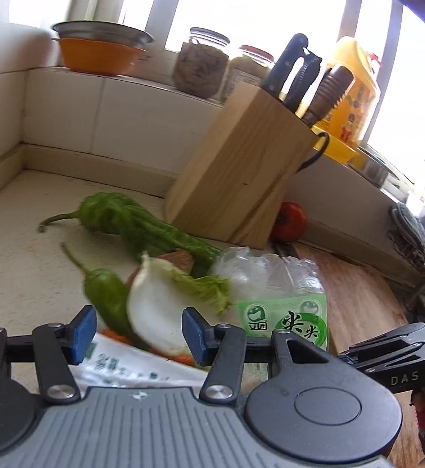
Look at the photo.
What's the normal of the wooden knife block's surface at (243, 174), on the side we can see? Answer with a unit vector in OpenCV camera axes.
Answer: [0.21, 0.60, -0.77]
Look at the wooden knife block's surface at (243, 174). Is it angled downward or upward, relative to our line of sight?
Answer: down
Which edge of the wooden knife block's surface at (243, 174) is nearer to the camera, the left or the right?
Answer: left
